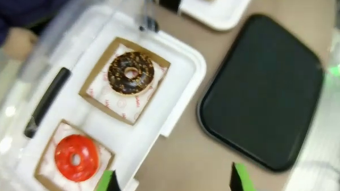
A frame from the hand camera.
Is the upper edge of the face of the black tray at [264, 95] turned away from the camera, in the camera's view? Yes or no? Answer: yes
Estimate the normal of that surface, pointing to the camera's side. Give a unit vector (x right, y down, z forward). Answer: [0.06, -0.22, -0.97]
